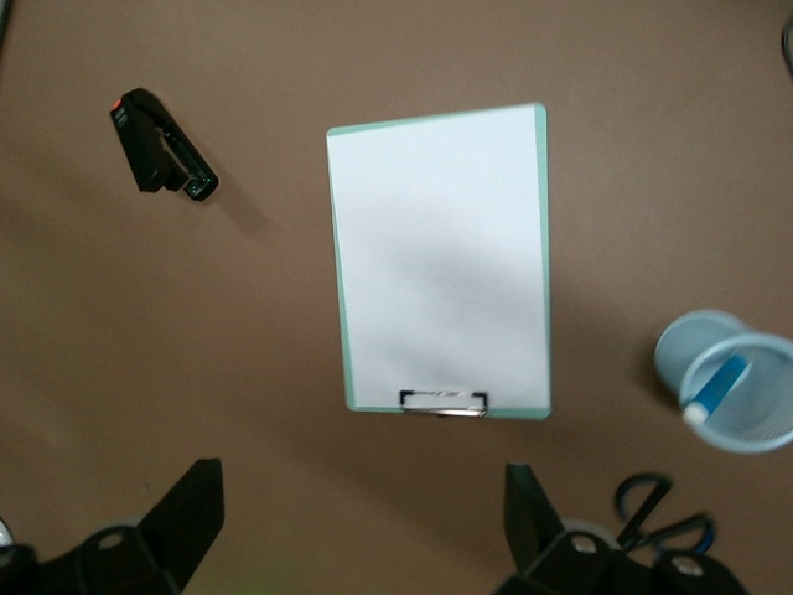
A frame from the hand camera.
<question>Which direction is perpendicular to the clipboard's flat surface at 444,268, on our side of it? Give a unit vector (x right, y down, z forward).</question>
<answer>x=-0.27, y=0.15, z=-0.95</answer>
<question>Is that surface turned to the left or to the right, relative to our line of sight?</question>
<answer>Left</answer>
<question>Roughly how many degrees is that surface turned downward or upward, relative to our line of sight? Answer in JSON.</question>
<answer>{"direction": "down", "degrees": 5}</answer>
